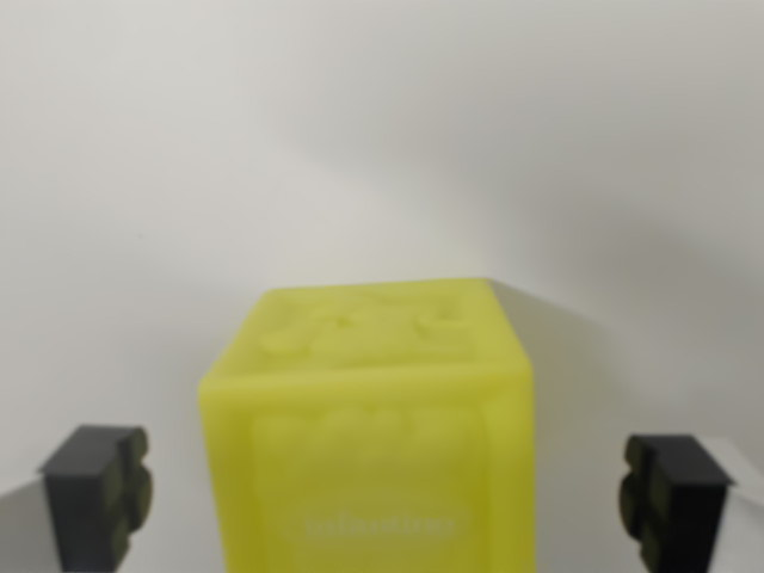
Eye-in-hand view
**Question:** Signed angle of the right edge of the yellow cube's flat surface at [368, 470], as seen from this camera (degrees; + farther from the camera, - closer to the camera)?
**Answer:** -5

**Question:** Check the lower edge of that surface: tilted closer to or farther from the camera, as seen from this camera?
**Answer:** farther

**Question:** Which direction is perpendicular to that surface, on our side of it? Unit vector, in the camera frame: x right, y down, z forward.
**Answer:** [-0.05, 0.23, -0.97]

